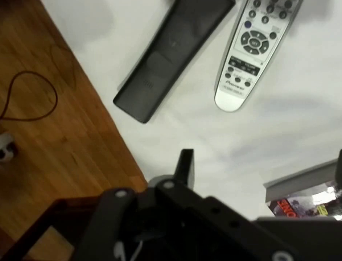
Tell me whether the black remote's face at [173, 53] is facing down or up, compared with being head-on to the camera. down
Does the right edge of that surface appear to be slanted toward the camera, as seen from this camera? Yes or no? yes
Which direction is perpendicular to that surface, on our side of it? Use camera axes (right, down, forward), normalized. (-0.31, 0.53, -0.79)
